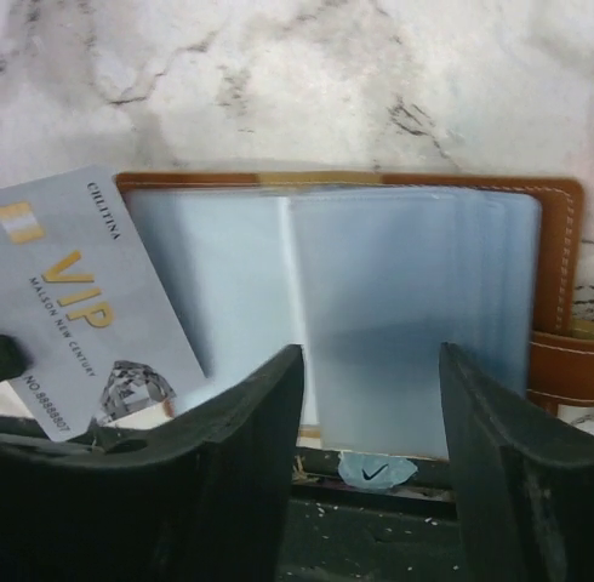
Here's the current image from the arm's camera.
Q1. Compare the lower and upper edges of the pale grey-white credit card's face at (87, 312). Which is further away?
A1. Lower

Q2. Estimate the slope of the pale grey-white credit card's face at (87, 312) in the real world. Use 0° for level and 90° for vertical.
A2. 47°

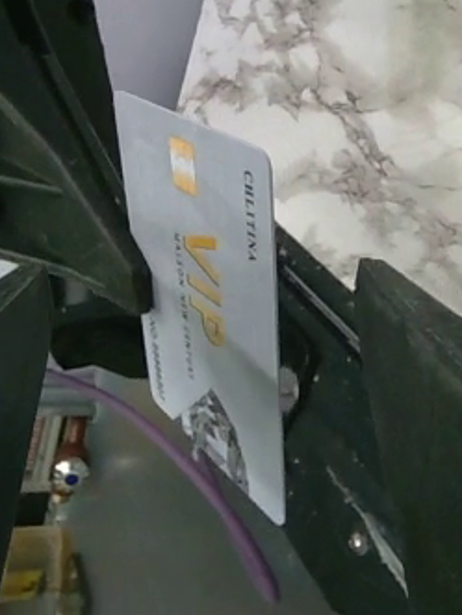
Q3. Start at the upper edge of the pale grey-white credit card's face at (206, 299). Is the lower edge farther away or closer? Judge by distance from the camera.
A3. Farther away

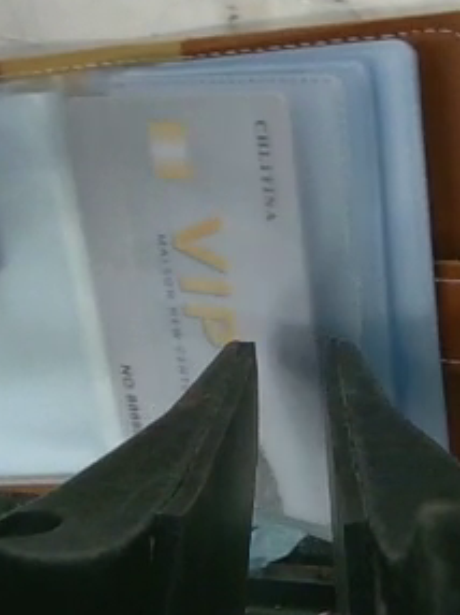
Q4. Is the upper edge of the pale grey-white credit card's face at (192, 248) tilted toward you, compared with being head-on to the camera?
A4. Yes

